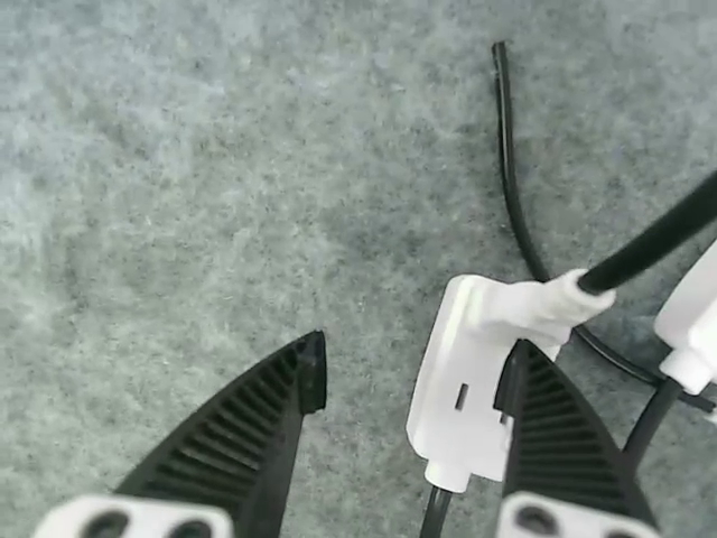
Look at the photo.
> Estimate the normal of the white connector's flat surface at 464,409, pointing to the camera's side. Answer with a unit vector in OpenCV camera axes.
x=-0.03, y=0.11, z=-0.99
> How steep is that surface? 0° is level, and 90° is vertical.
1°
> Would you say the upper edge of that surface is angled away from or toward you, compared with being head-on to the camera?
toward
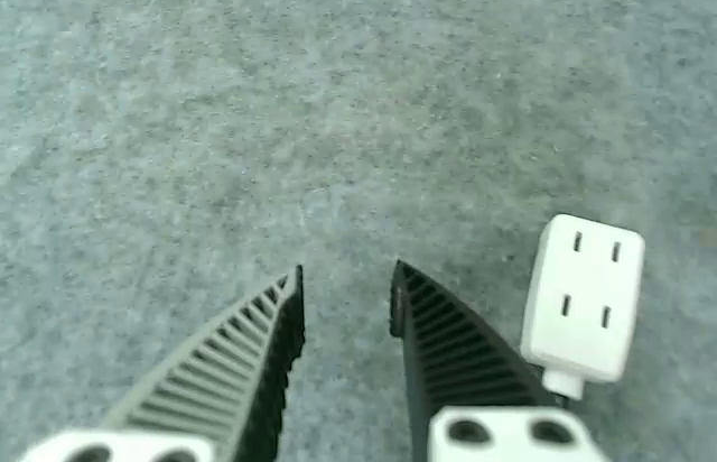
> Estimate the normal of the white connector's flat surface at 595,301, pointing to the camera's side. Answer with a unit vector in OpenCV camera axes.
x=-0.06, y=-0.29, z=-0.95
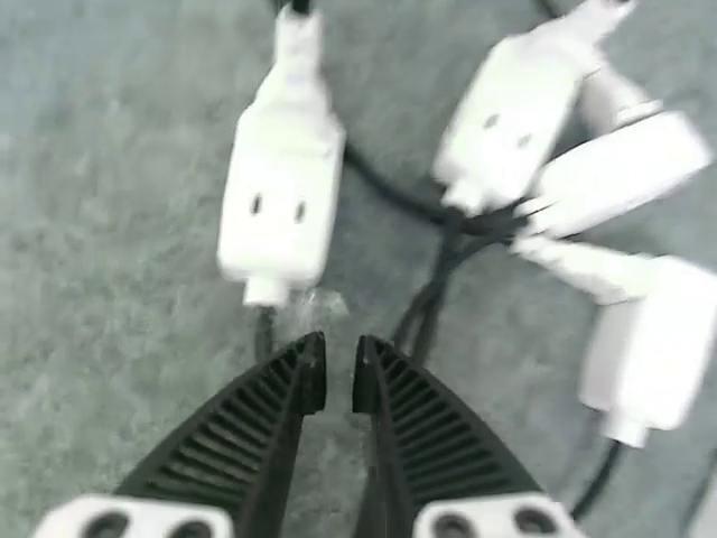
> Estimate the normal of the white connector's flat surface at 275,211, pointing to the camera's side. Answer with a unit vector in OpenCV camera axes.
x=0.09, y=-0.13, z=-0.99
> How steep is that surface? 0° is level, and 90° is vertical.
3°
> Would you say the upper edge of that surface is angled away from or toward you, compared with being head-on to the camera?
away
